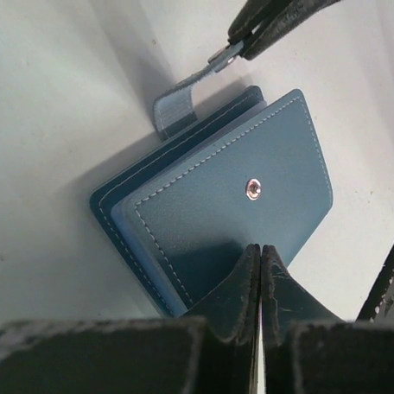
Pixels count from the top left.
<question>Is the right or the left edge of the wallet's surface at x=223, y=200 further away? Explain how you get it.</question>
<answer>Normal (right, down, forward): [0.62, 0.00, -0.78]
Result: the right edge</answer>
